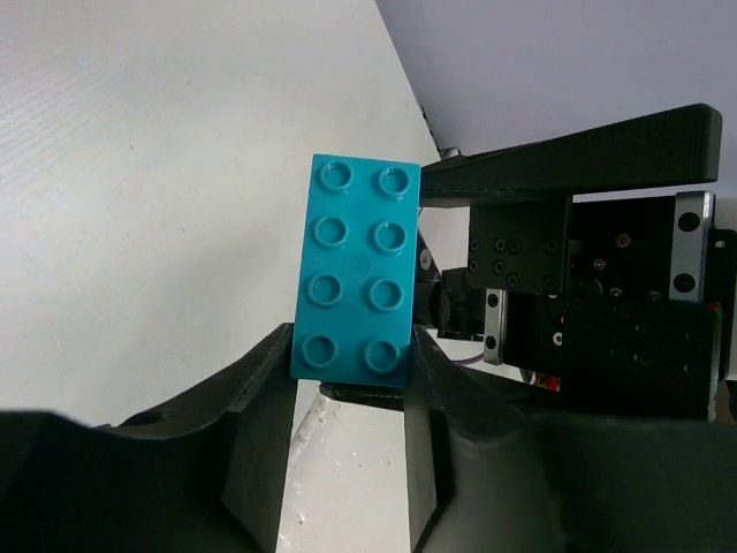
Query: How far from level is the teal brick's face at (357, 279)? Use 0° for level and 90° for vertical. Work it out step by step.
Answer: Normal (right, down, forward): (-0.01, -0.18, -0.98)
Up: (0.80, -0.01, -0.60)
Result: 54°.
